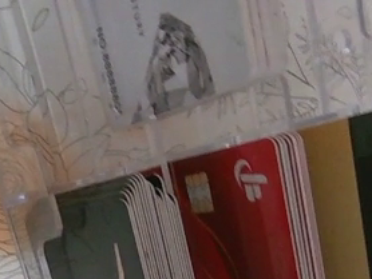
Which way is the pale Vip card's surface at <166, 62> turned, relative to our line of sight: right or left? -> left
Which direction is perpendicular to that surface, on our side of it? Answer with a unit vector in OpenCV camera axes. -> (-0.68, 0.13, -0.72)
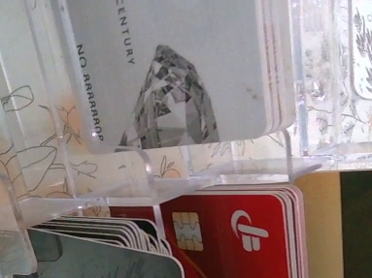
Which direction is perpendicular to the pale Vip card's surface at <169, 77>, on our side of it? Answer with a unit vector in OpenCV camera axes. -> (-0.53, 0.16, -0.83)
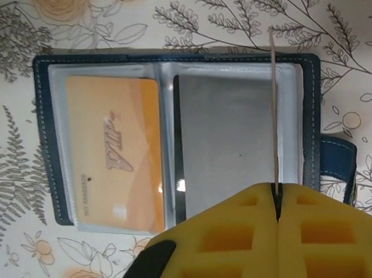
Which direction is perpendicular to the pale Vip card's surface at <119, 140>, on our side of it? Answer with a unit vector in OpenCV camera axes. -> (-0.40, 0.35, -0.84)
